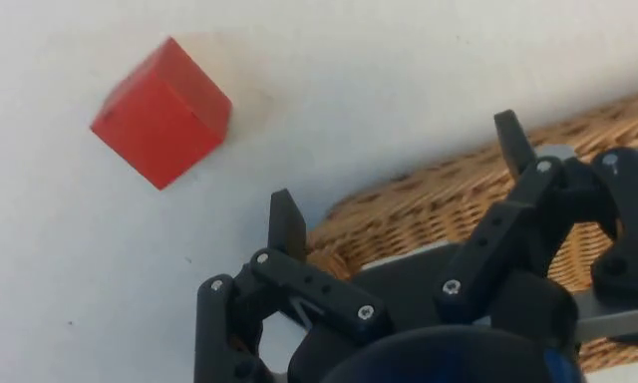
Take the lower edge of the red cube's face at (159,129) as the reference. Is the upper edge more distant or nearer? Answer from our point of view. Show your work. Normal (right, down, forward): (0.03, 0.54, -0.84)
Result: nearer
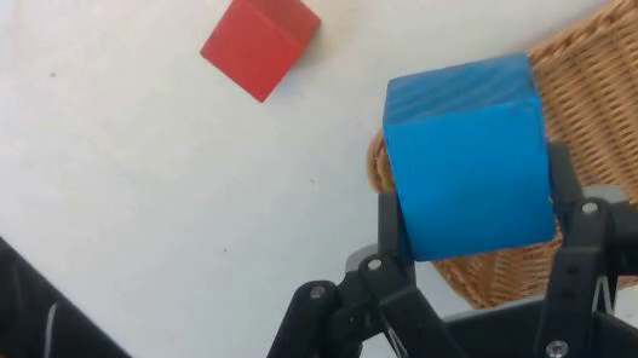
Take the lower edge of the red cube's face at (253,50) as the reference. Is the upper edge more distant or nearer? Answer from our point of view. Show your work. Normal (right, down, forward): (-0.21, 0.53, -0.82)
Result: nearer
